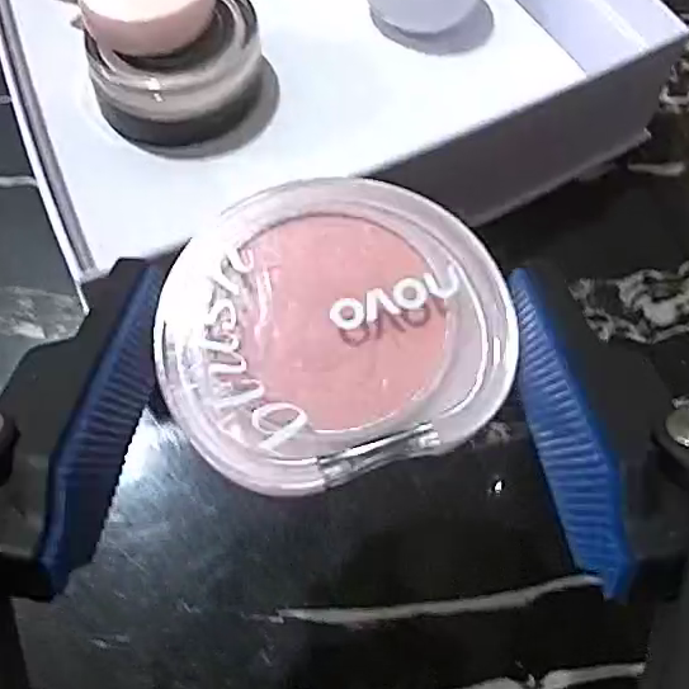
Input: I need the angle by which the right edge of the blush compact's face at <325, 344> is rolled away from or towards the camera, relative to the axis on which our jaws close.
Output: away by 3°
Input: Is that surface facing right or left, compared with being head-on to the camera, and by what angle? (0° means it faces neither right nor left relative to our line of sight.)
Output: right by 3°
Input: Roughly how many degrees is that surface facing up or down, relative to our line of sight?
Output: up by 18°
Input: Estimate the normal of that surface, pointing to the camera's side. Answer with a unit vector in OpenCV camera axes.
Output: [0.07, -0.31, -0.95]
